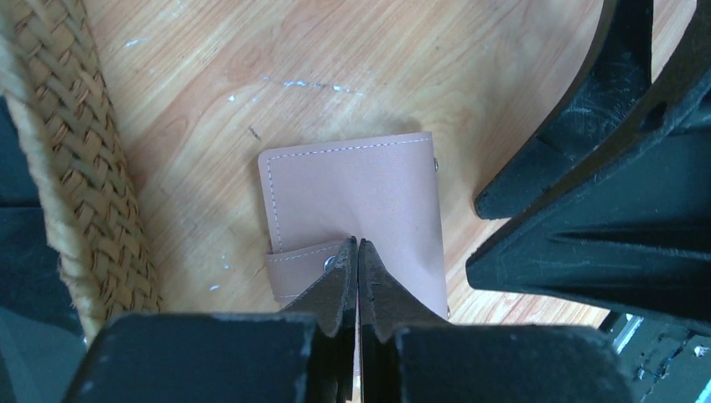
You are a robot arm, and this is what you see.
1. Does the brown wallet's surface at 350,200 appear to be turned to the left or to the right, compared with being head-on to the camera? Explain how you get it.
Normal (right, down, forward): (0.17, 0.16, -0.97)
Result: Right.
